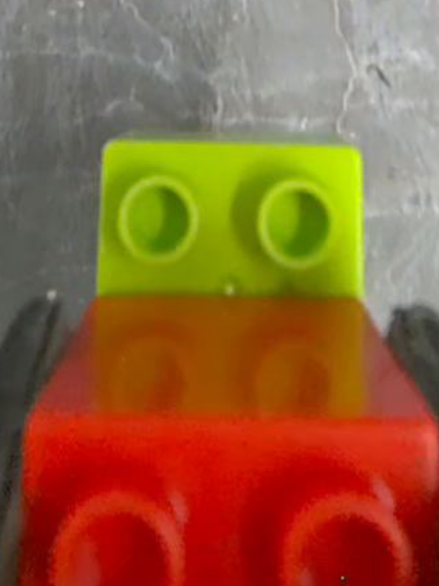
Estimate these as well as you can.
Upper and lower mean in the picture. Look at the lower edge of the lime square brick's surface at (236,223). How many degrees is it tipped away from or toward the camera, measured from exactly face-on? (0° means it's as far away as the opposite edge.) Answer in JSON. {"direction": "toward", "degrees": 8}
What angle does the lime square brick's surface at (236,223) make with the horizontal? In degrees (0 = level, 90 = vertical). 25°
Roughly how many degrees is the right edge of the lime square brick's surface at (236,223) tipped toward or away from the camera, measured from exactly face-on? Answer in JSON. {"direction": "none", "degrees": 0}
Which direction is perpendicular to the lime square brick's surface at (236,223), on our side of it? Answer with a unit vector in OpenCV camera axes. [-0.02, -0.07, -1.00]
